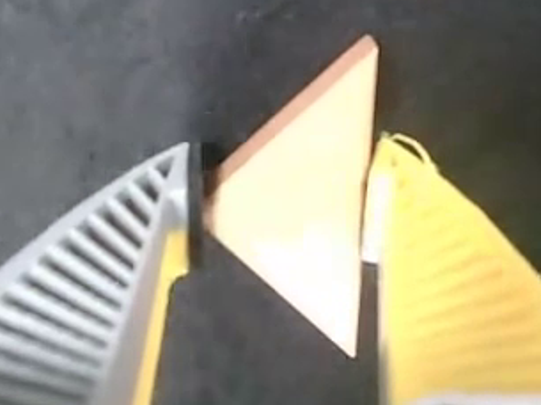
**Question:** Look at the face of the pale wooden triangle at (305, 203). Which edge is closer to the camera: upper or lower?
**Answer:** upper

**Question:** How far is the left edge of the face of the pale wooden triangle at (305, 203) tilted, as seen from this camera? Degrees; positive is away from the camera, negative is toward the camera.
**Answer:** -3

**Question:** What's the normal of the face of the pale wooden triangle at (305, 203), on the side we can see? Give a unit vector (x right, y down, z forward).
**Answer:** [0.01, 0.52, -0.85]

